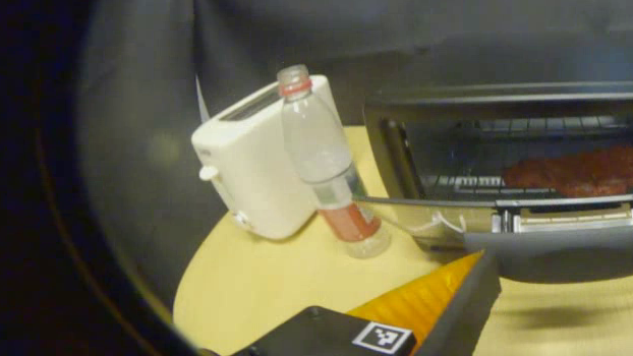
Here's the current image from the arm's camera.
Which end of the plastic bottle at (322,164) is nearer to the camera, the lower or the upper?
Upper.
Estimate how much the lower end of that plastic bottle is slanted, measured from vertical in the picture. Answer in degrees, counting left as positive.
-23
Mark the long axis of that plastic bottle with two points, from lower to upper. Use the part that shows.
(372,257) and (292,66)
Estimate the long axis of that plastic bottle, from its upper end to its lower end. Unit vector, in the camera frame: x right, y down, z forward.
x=0.36, y=0.86, z=0.37
